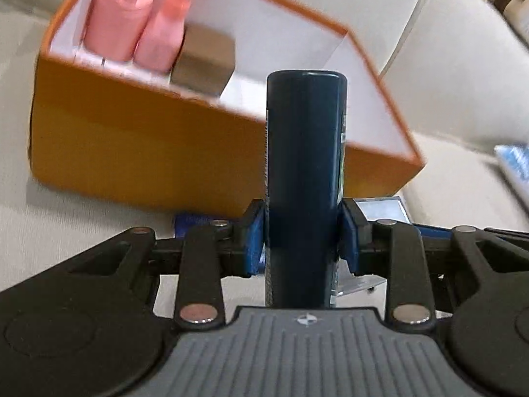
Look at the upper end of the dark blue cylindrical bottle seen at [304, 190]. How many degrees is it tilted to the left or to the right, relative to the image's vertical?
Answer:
3° right
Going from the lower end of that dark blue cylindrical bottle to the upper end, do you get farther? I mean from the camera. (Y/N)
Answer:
N
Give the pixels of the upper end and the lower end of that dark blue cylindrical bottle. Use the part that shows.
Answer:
[311, 69] and [297, 309]
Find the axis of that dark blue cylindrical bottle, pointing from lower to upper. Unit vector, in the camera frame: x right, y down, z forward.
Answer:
[0.02, -0.93, -0.38]
